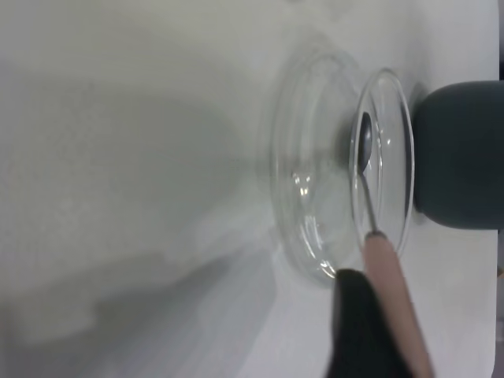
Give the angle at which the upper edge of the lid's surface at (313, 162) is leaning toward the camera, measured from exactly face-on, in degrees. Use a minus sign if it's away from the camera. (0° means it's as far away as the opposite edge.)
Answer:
-3
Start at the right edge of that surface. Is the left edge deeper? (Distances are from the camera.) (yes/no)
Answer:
No.
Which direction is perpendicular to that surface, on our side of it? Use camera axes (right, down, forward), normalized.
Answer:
x=0.84, y=0.00, z=-0.54
